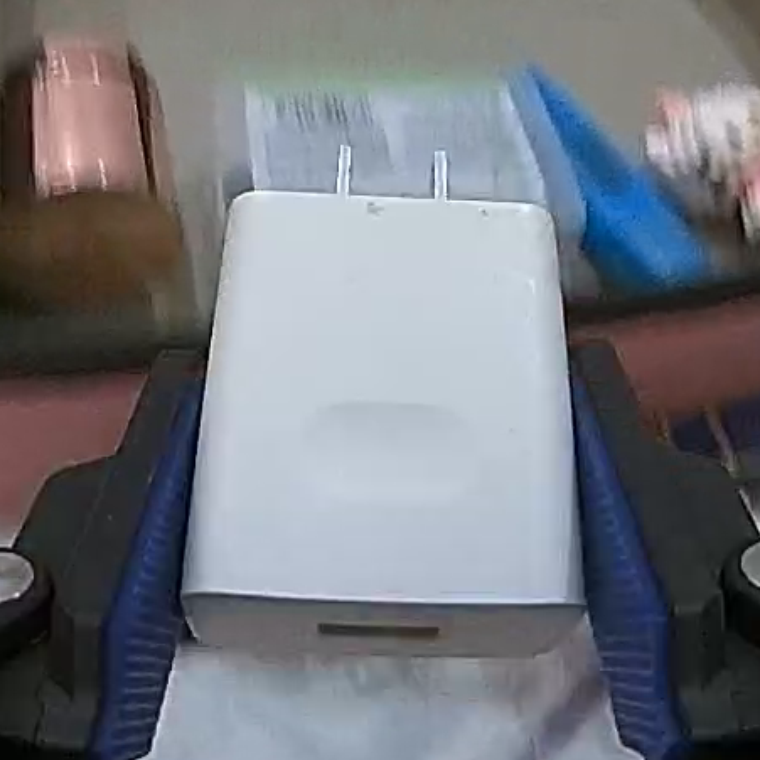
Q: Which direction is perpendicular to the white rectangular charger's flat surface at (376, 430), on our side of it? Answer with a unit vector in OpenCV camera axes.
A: [0.02, -0.44, -0.90]
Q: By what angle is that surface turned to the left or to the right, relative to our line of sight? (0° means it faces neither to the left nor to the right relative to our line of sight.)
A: To the right by 1°.
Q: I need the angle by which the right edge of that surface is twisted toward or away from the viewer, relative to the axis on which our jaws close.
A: 0°.
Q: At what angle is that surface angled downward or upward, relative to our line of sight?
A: Upward by 24°.
